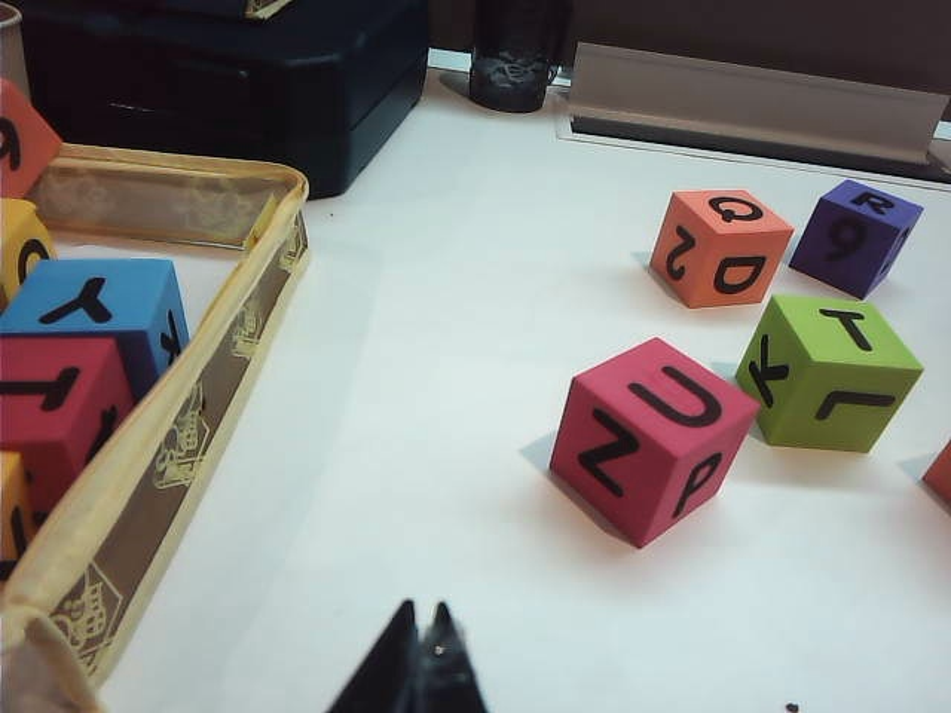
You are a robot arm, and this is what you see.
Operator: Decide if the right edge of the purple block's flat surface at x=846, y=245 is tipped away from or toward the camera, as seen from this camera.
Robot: Toward the camera
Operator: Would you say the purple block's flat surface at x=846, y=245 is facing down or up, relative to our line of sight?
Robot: Down
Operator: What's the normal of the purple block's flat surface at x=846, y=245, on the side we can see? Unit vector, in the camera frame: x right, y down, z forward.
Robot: x=-0.68, y=0.41, z=-0.61
